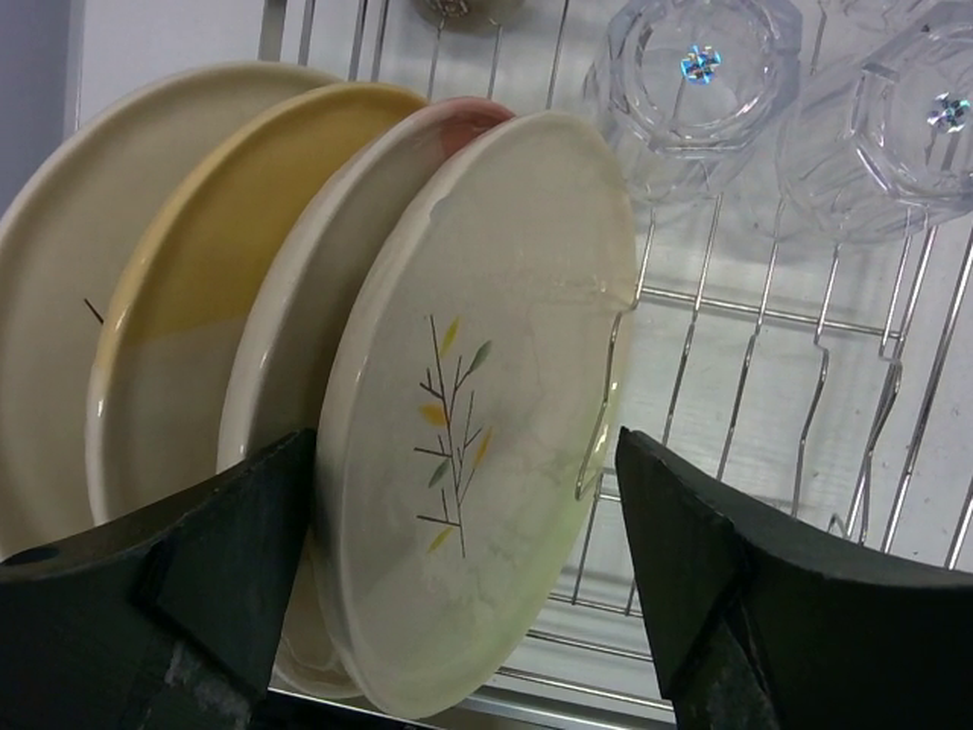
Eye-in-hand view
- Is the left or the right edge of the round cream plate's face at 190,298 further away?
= the right edge
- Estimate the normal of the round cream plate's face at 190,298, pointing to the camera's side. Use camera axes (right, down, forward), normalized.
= [0.83, 0.16, -0.53]
